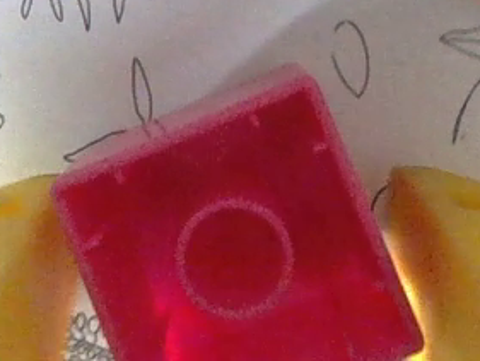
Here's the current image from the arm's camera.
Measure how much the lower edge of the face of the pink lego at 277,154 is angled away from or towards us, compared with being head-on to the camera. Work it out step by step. Normal (right, down, forward): (0.00, 0.33, -0.94)
Result: Away from us by 18 degrees.
